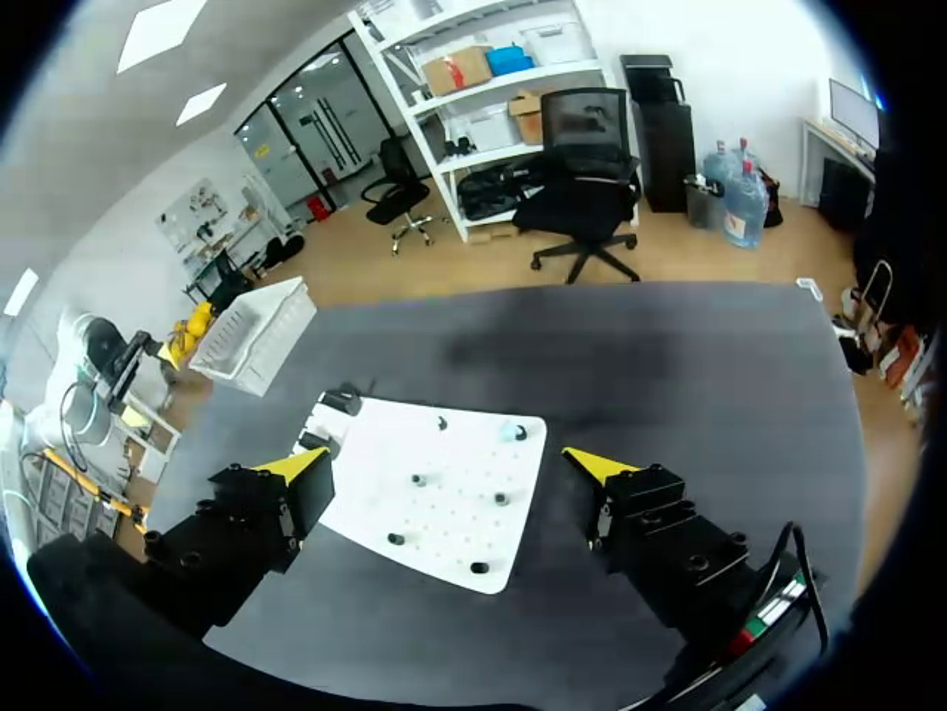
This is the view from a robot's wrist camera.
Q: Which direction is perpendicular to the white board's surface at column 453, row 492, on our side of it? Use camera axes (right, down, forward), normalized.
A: [-0.33, -0.61, -0.72]
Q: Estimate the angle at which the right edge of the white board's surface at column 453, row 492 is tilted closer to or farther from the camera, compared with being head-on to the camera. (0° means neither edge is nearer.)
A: 23 degrees closer
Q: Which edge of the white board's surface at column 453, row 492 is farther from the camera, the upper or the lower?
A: upper
